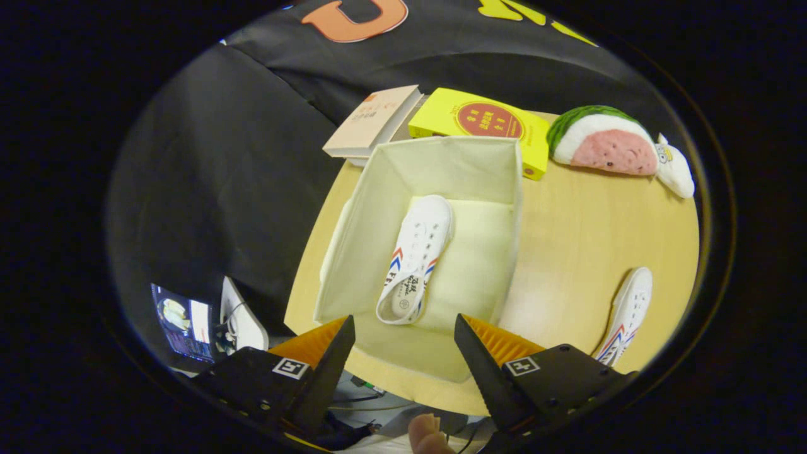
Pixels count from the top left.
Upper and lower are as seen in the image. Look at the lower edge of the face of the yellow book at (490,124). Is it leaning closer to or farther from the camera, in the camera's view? closer
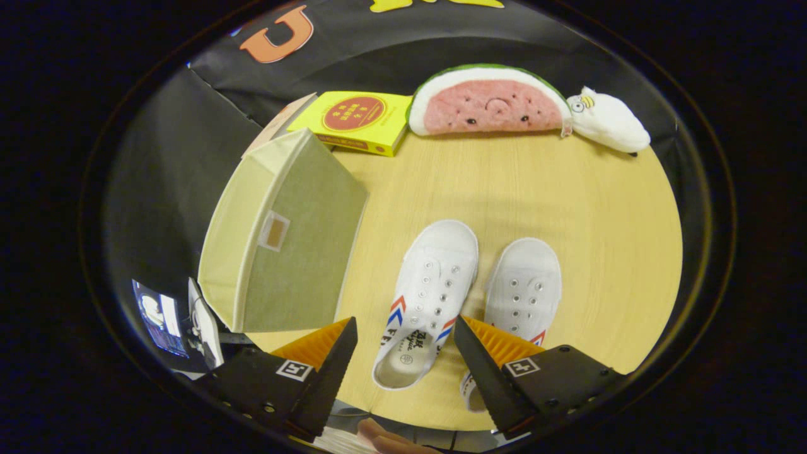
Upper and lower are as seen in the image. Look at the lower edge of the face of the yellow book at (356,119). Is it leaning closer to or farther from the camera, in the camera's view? closer
